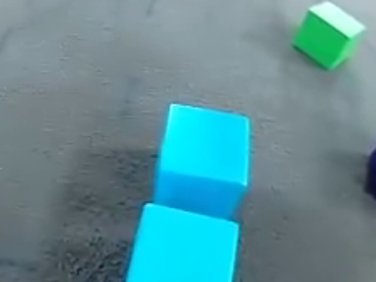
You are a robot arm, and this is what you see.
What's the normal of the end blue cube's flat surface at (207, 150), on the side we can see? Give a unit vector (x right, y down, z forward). x=0.14, y=-0.59, z=-0.79
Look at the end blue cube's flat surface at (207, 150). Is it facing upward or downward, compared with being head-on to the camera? Up
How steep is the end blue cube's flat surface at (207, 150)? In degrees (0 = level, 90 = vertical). 0 degrees
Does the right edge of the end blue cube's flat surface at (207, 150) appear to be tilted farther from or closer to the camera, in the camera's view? Farther
